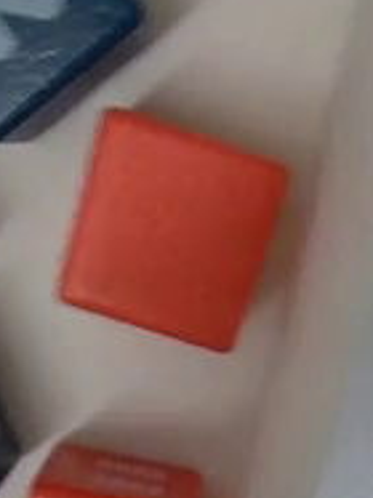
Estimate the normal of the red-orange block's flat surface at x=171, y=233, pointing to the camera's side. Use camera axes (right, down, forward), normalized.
x=-0.13, y=0.04, z=-0.99

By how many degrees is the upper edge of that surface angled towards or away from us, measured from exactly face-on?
Towards us by 2°

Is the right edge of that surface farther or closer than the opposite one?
Closer

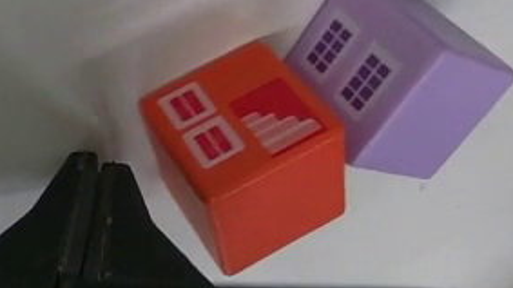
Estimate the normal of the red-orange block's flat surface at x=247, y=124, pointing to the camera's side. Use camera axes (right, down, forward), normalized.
x=-0.08, y=-0.58, z=-0.81

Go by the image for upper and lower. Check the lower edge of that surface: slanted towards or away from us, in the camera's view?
Towards us

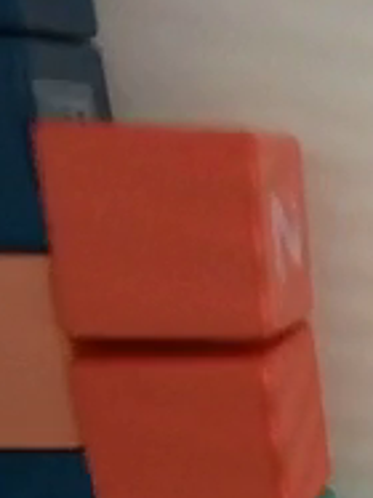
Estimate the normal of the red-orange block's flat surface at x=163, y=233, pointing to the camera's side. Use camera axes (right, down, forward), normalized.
x=-0.43, y=0.21, z=-0.88

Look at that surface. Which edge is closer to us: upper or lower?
The upper edge

